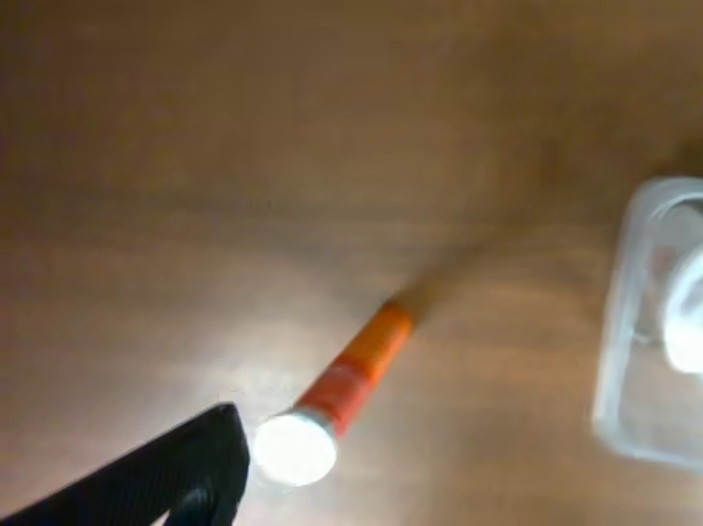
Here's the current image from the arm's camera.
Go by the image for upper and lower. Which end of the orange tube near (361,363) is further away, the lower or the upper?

the upper end

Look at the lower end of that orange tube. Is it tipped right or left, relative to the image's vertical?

left

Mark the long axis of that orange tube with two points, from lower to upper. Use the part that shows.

(314,422) and (404,309)

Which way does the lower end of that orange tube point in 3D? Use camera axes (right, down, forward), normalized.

x=-0.39, y=0.29, z=-0.88

